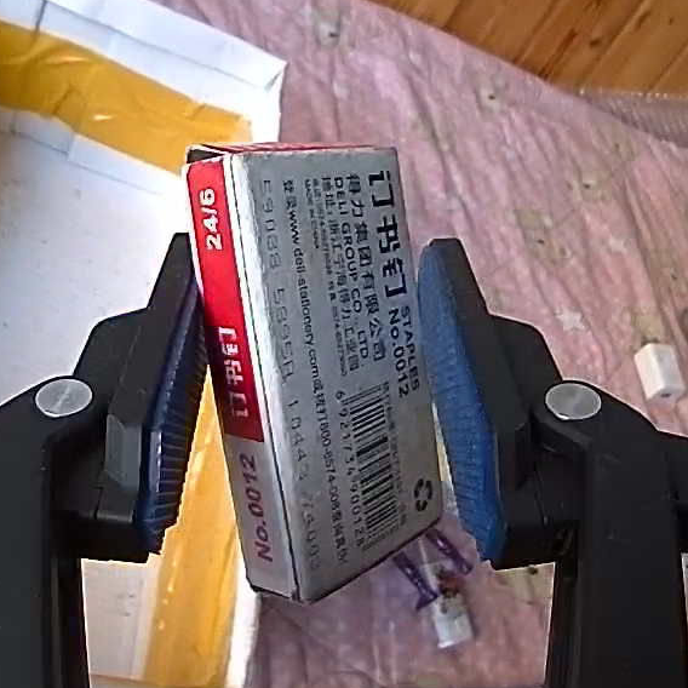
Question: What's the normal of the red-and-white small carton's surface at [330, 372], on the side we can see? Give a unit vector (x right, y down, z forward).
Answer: (0.68, 0.03, -0.73)

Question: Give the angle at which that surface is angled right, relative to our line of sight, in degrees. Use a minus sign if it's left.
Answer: 42

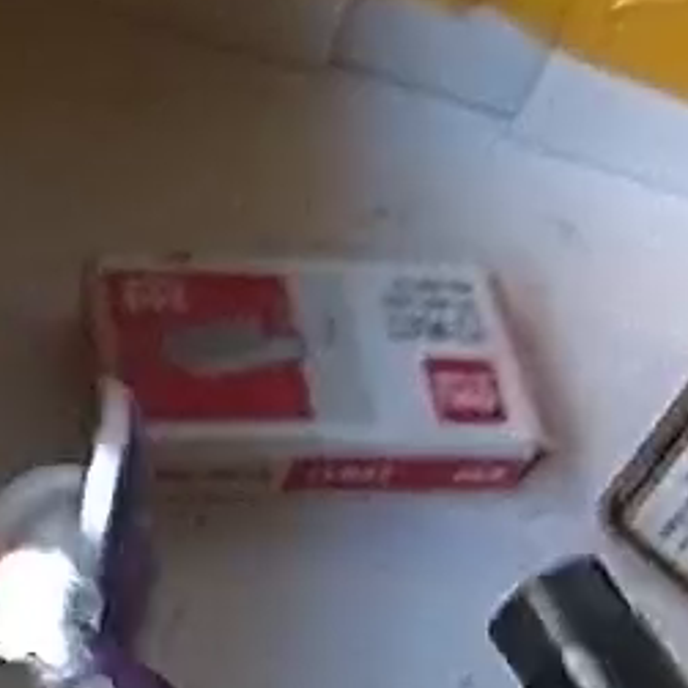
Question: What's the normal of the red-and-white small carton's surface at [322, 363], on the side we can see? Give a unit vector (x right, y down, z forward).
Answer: (0.30, -0.57, -0.77)

